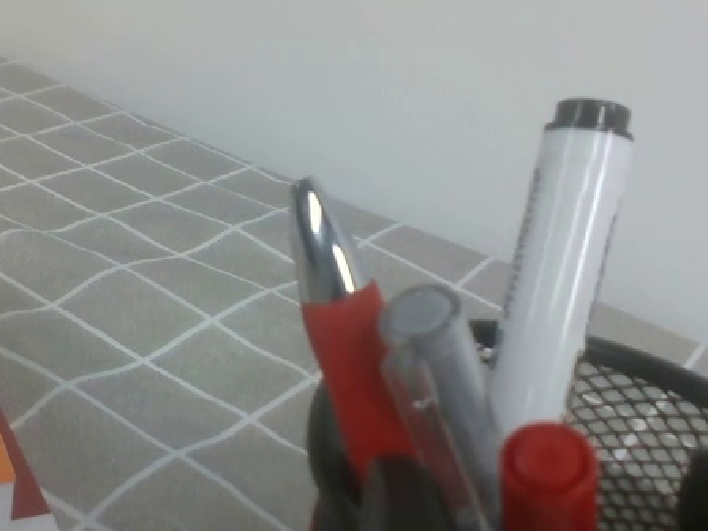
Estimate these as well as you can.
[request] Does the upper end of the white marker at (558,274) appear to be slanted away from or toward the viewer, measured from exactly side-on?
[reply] Away from the viewer
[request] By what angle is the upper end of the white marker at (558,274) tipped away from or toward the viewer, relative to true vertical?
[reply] 33 degrees away from the viewer
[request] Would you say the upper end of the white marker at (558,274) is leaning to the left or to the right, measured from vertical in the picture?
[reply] To the right
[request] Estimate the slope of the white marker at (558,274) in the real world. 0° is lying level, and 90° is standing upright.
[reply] 57 degrees
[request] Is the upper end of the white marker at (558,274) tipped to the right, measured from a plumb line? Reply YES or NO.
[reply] NO
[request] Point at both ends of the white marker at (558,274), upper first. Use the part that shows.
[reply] (600,100) and (520,438)
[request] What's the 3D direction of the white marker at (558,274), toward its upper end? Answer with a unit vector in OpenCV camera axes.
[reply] [0.22, -0.96, 0.16]
